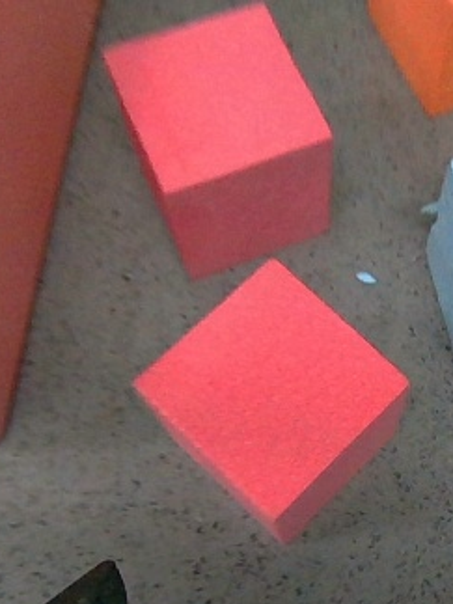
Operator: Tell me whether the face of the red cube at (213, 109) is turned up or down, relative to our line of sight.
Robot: Up
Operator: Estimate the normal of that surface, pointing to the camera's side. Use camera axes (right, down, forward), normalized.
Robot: x=-0.10, y=-0.47, z=-0.88
